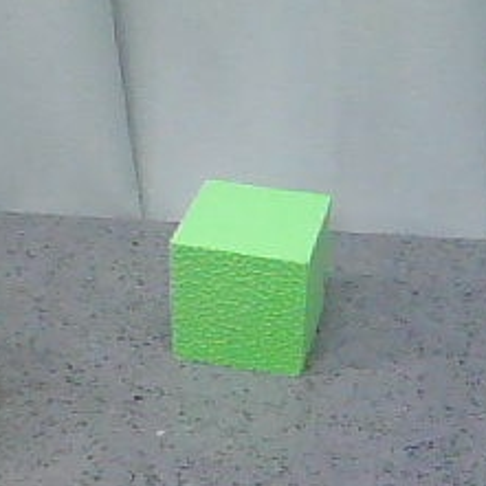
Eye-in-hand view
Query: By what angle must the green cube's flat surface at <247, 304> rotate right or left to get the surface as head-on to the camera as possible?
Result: Turn it right by 14 degrees
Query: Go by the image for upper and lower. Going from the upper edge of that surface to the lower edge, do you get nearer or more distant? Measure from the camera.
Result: More distant
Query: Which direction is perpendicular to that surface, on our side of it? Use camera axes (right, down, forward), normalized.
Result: (-0.21, 0.49, -0.84)
